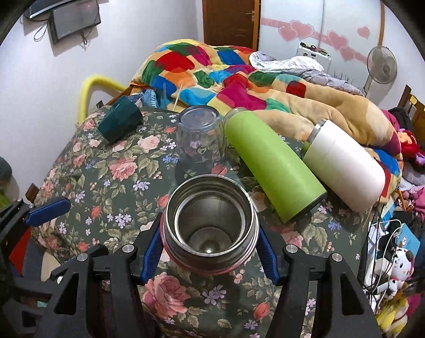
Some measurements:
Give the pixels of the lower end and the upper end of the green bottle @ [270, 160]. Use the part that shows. [307, 212] and [229, 112]
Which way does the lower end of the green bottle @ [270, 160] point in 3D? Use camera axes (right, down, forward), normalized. [0.40, 0.73, -0.55]
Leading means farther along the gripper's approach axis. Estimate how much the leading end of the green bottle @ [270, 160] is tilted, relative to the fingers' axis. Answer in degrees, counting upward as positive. 40
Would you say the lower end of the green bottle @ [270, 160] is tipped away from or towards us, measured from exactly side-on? towards
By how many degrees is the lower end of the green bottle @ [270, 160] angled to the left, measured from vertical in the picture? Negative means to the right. -38
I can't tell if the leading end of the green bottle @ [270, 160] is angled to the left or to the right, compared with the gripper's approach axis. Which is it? left
